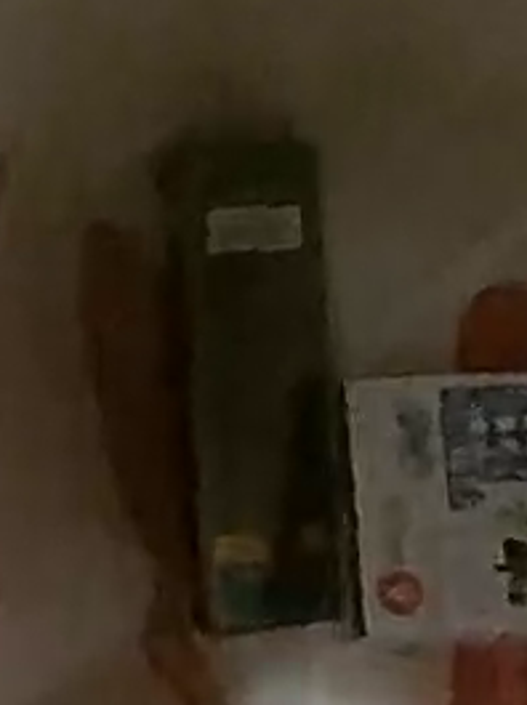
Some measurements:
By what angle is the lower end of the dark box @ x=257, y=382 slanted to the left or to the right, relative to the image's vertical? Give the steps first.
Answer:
Ends: lower x=286, y=636; upper x=230, y=128
Result: right by 6 degrees
